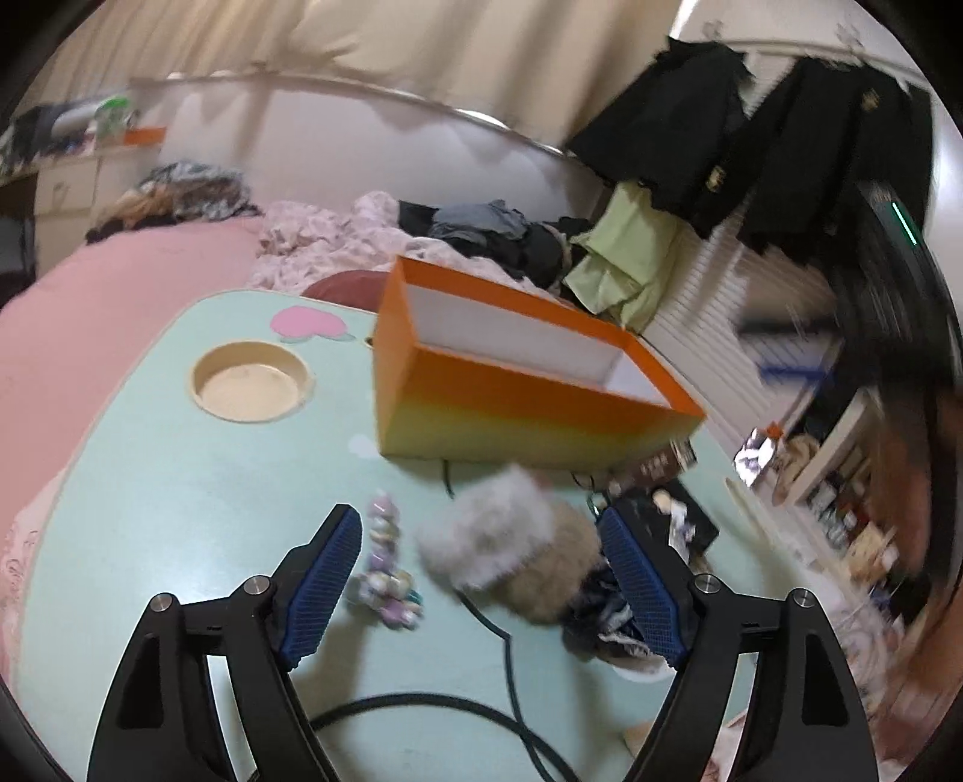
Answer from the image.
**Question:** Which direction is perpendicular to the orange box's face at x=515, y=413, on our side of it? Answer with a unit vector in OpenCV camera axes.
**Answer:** [0.20, 0.69, -0.70]

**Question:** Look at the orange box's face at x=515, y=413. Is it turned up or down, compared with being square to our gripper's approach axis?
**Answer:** Down.

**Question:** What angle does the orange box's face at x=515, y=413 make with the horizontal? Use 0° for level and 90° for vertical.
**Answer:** 83 degrees.

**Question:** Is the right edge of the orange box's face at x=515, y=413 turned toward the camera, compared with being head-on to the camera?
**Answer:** No.

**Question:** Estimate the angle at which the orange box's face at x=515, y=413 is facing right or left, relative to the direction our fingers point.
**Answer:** Right by 13 degrees.

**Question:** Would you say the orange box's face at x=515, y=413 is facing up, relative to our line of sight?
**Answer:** No.

